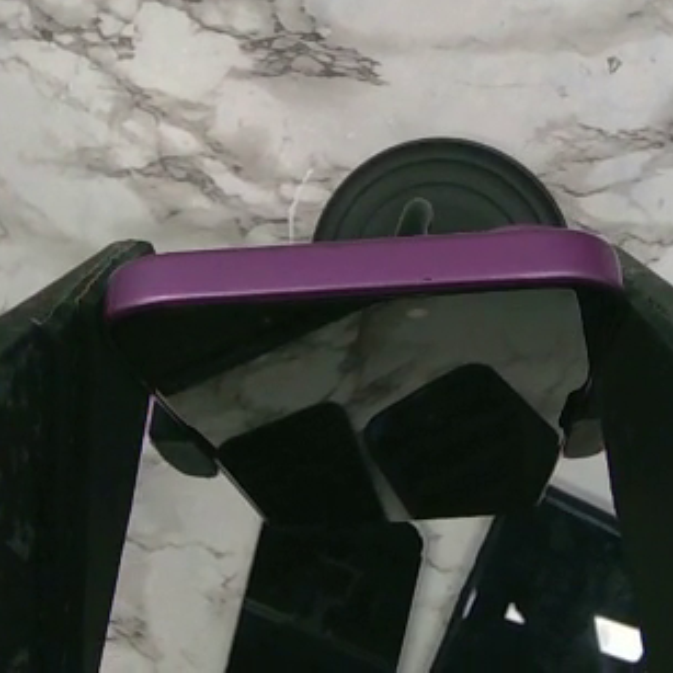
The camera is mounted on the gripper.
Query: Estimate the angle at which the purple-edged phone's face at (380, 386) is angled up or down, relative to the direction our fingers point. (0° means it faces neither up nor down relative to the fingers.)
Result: Down by 1°.
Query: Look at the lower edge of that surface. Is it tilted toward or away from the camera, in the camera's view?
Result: Away from the camera.
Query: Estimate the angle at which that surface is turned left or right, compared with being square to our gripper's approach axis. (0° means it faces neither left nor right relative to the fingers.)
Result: Right by 3°.
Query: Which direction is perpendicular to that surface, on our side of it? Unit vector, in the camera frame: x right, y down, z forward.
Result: x=0.02, y=0.89, z=-0.45
